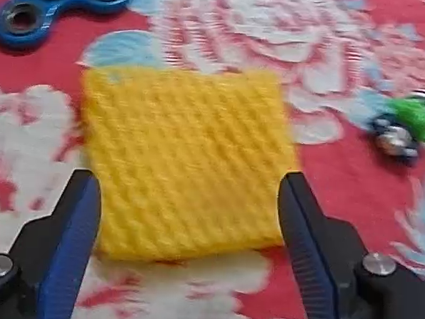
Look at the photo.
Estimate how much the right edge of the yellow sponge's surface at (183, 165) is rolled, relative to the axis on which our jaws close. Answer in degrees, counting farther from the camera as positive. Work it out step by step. Normal (right, down, forward): [0.23, -0.36, -0.90]
Line between the fingertips: [1.00, 0.00, 0.05]
Result: 10
